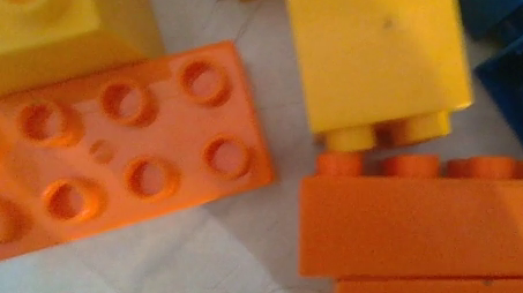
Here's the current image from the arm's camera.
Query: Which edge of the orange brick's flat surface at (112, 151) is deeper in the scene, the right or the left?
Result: The left edge
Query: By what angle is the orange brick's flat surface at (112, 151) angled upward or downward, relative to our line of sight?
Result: 3° upward
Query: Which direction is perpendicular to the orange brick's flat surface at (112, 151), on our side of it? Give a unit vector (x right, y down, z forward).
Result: x=-0.10, y=-0.07, z=-0.99
